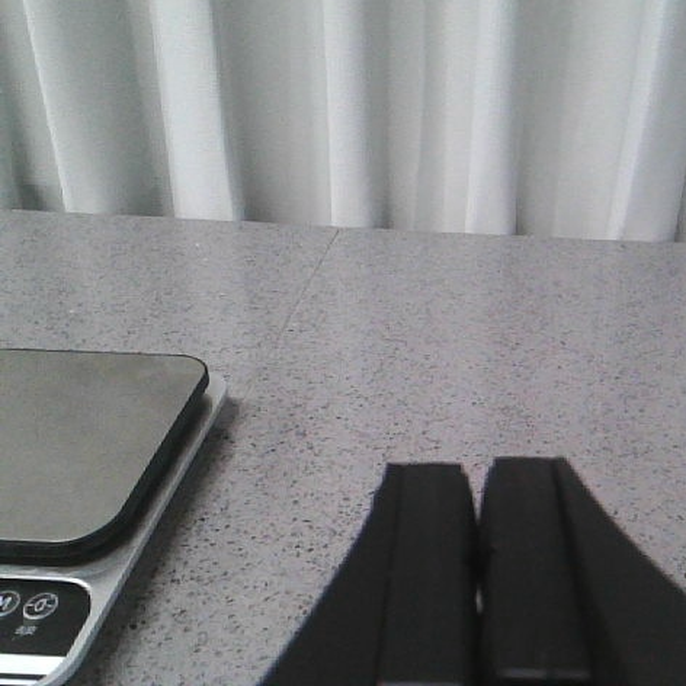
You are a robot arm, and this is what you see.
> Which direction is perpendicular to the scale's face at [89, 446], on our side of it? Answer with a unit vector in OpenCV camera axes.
[-0.04, -0.86, -0.51]
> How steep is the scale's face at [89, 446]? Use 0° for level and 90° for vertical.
1°
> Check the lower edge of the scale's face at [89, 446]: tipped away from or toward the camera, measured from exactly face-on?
toward
